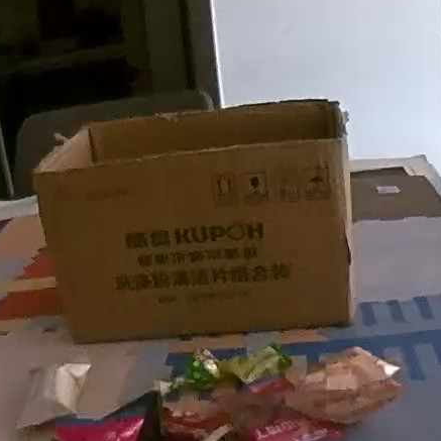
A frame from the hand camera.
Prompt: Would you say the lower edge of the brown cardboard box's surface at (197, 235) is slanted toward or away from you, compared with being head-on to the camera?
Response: Away from me

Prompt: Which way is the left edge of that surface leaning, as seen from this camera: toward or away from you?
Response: Away from me

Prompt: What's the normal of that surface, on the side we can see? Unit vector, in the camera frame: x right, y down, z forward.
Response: x=-0.12, y=0.40, z=-0.91

